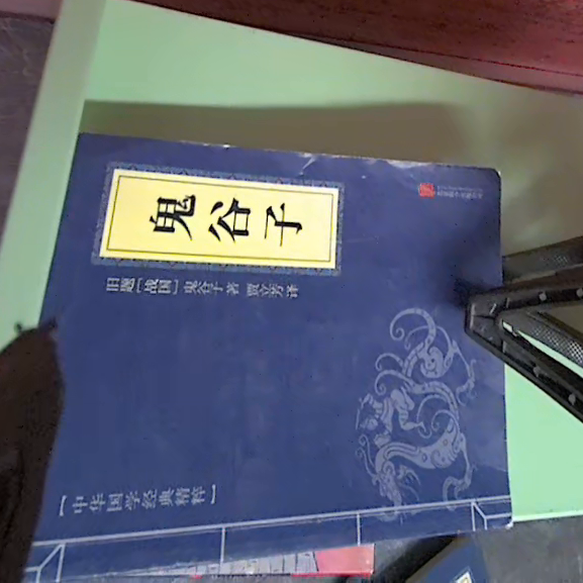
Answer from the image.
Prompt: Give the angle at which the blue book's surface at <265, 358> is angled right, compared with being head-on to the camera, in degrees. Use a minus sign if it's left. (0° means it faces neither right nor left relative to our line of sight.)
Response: 14

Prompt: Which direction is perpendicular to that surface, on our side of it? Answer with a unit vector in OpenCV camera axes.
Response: (0.27, -0.09, -0.96)

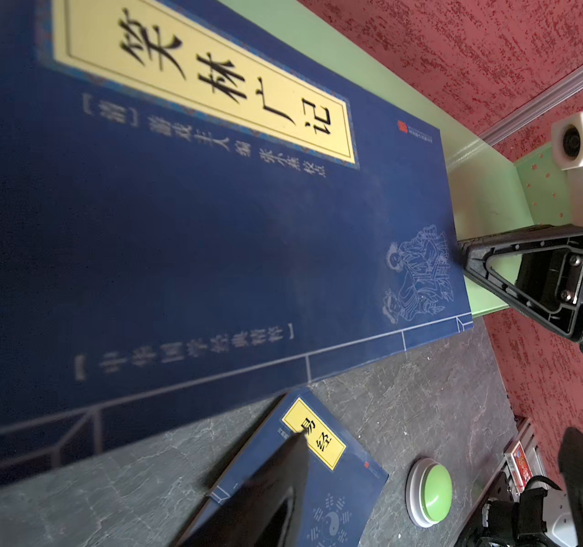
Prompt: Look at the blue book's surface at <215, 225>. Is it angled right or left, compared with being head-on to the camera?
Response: Right.

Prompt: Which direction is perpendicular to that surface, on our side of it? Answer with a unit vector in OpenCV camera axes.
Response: (0.48, -0.28, -0.83)

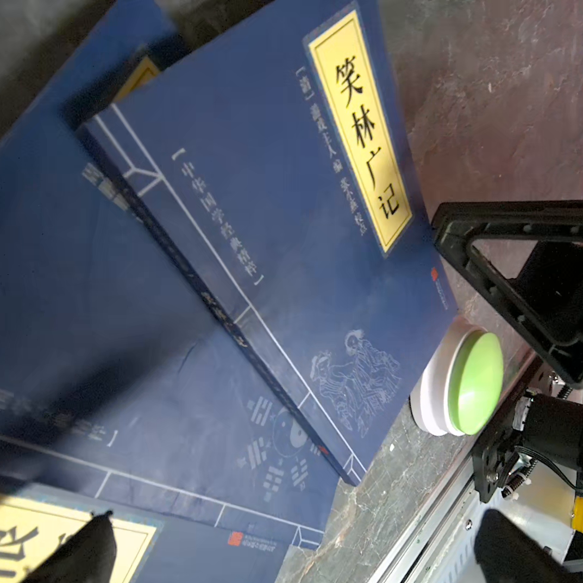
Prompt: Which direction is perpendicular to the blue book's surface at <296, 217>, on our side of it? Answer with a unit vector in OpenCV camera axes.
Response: (0.64, 0.08, -0.76)

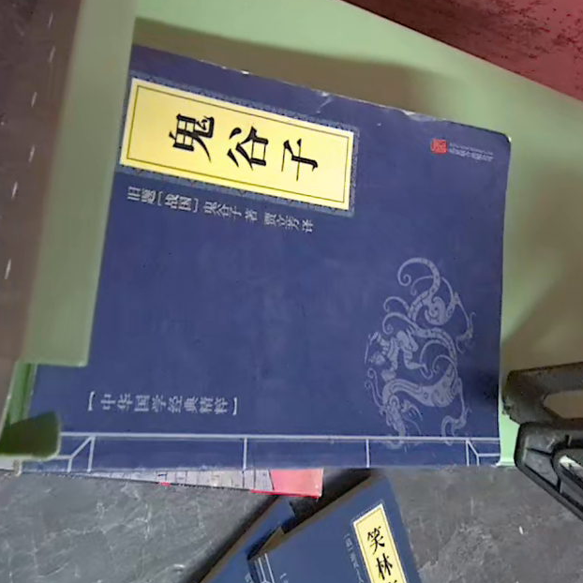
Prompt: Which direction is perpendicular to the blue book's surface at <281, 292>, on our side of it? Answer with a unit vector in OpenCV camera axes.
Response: (0.44, -0.05, -0.90)

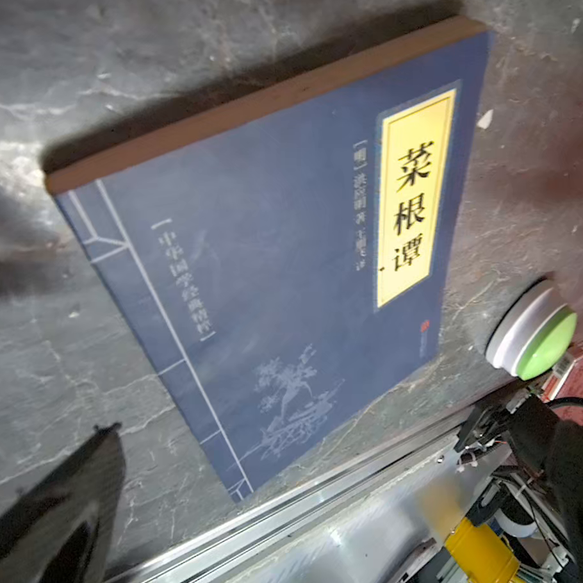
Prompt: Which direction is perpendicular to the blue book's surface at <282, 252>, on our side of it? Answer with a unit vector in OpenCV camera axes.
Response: (0.50, 0.63, -0.59)

